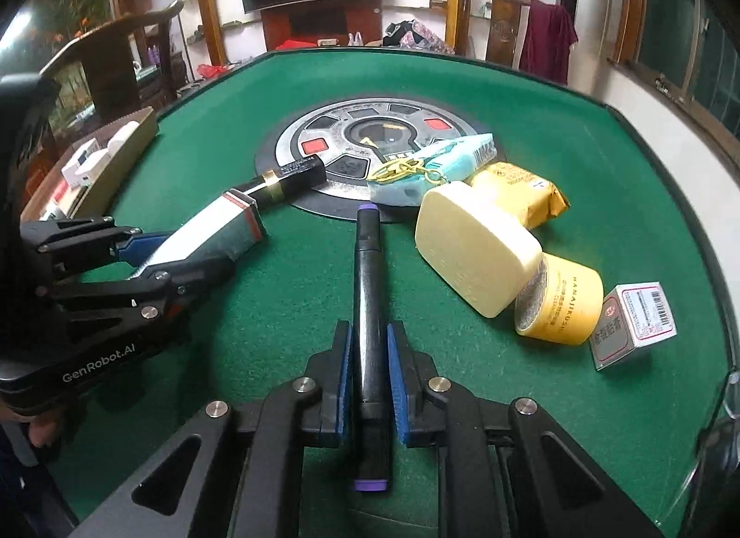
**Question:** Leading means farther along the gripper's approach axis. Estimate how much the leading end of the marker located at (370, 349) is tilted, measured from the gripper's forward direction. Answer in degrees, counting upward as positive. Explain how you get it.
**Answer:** Ends: upper (369, 204); lower (371, 491)
Axis, lower to upper (right, down, forward): x=-0.01, y=-0.81, z=0.58
Fingers: x=-0.02, y=-0.30, z=0.95
Result: 37

